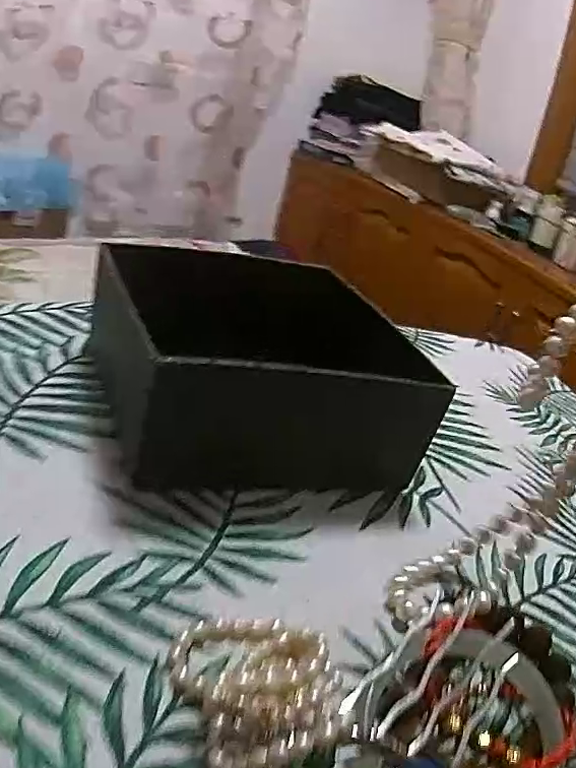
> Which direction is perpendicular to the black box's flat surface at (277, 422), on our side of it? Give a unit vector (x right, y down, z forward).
(0.35, 0.54, -0.77)
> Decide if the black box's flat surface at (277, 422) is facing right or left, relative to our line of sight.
right
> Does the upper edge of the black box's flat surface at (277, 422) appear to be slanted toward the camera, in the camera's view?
yep
